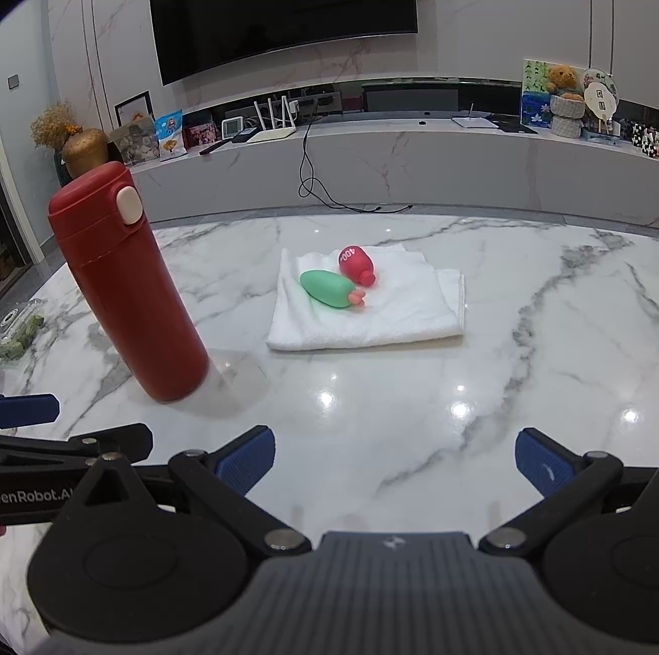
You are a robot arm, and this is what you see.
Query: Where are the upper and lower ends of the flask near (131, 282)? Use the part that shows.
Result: (91, 164) and (187, 396)
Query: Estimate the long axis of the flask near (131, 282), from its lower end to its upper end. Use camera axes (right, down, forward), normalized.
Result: [-0.11, -0.76, -0.65]
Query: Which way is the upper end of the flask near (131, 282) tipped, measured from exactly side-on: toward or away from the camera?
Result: Toward.
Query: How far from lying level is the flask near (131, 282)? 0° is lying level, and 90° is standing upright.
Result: 86 deg.
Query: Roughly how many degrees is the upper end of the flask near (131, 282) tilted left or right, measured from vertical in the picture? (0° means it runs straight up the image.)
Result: 22 deg left.
